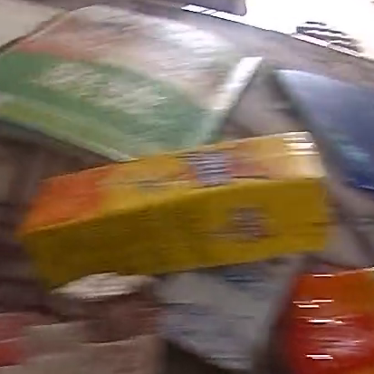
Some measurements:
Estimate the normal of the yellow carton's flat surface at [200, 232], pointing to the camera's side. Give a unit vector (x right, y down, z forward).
(0.01, 0.41, -0.91)

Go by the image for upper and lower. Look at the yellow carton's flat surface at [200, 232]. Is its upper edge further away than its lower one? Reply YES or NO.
NO

